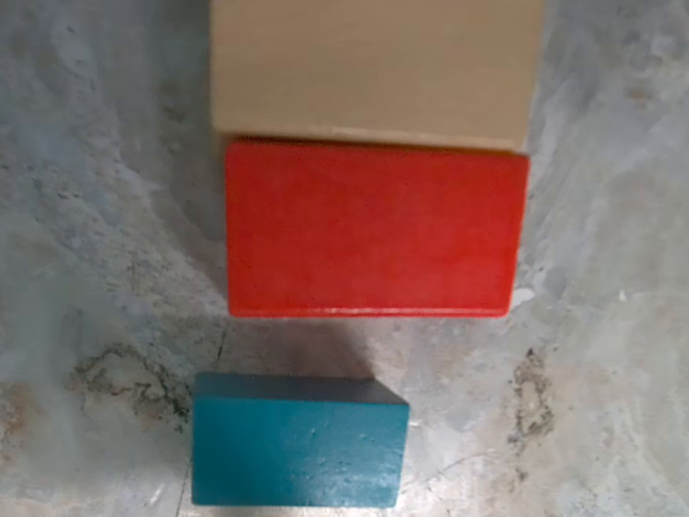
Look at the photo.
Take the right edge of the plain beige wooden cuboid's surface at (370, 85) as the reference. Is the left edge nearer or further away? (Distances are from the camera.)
Nearer.
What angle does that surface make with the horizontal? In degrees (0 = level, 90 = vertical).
1 deg.
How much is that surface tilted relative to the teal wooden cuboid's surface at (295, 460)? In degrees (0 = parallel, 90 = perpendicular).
3 deg.
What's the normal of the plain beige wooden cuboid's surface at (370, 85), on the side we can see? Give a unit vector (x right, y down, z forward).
(0.21, 0.01, -0.98)
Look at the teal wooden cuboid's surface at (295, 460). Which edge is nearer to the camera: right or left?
Left.
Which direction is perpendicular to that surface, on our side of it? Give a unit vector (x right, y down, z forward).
(0.25, -0.02, -0.97)
